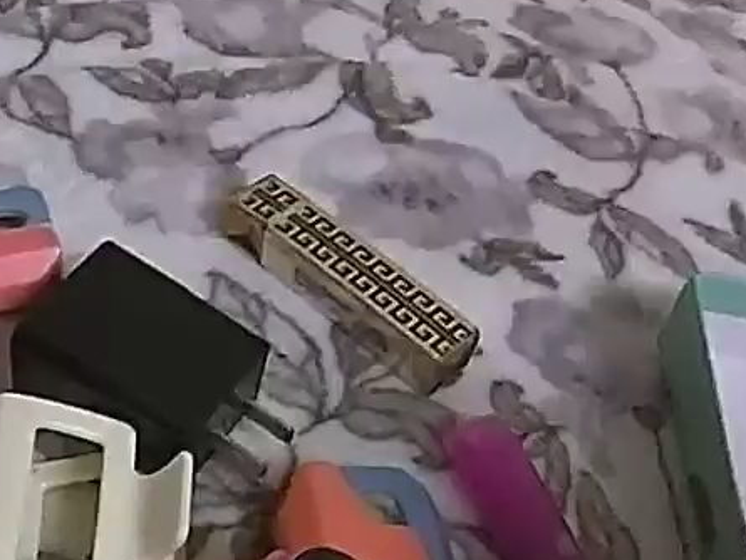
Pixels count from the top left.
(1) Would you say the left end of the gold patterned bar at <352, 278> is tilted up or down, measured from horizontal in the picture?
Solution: up
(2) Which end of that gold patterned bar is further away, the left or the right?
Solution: left
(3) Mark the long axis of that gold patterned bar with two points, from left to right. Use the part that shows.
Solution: <238, 188> and <462, 373>
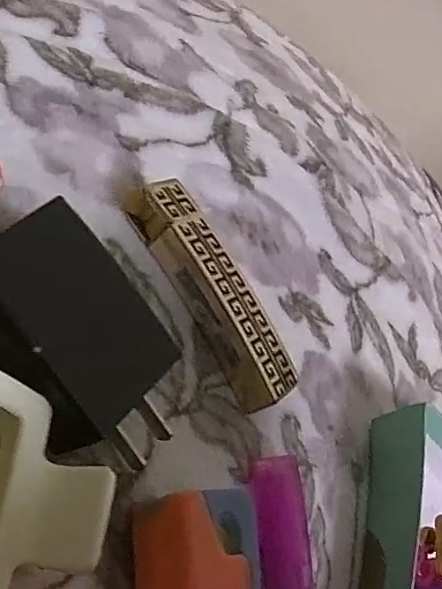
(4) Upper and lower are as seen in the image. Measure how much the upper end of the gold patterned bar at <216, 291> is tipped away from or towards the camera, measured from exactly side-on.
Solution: away by 4°
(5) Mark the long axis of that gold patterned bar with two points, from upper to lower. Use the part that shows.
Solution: <145, 186> and <275, 403>
